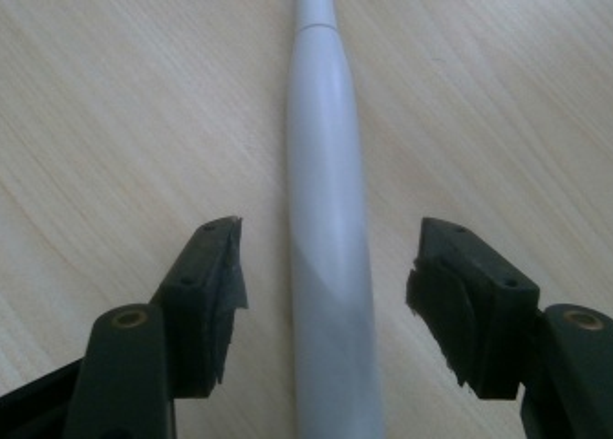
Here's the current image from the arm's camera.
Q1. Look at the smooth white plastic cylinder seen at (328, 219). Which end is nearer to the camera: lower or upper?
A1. the lower end

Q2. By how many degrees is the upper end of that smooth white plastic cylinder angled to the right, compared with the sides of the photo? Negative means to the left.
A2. -3

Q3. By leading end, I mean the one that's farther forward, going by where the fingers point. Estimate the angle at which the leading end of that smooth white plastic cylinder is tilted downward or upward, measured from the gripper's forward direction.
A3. 60 deg upward

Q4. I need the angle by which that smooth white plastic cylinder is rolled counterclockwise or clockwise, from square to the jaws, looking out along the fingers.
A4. 2 deg counterclockwise

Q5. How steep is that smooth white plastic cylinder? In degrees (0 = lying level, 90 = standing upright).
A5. 1 deg

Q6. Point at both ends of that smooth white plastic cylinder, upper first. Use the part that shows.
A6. (317, 0) and (337, 438)

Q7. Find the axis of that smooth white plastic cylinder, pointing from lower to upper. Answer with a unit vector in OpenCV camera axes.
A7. [-0.03, -0.98, 0.20]

